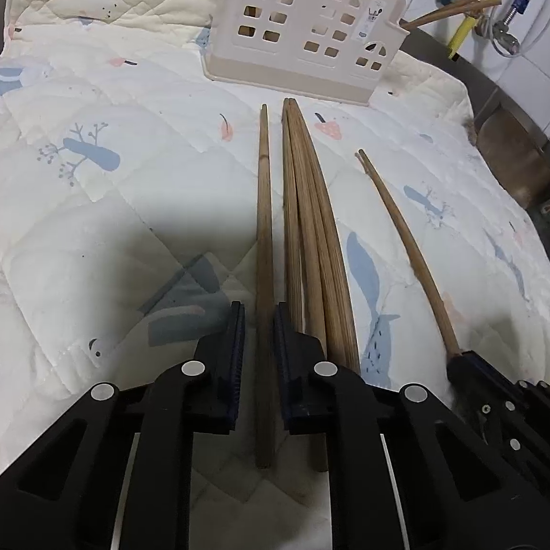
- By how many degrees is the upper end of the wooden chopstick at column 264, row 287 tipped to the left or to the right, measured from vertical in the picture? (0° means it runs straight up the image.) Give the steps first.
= Ends: upper column 263, row 104; lower column 264, row 468
Result: 0°.
